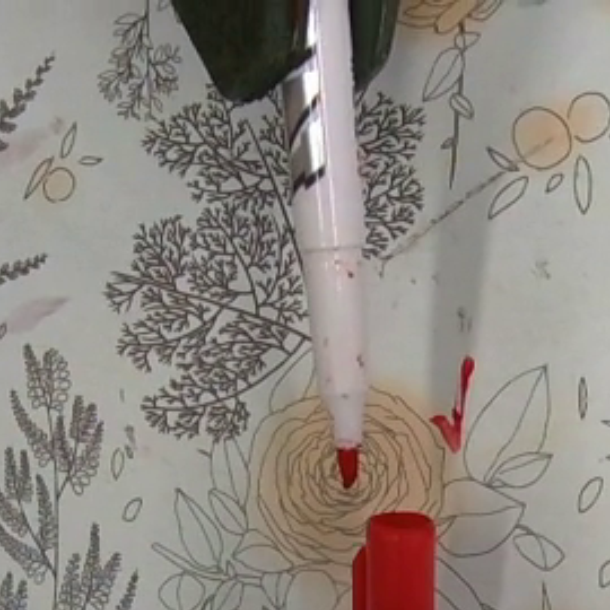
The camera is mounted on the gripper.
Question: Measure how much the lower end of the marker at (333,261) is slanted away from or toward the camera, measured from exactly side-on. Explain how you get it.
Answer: Ends: lower (352,486); upper (310,0)
Axis, upper to lower (right, down, forward): (0.09, 0.99, 0.11)
Result: 4 degrees away from the camera

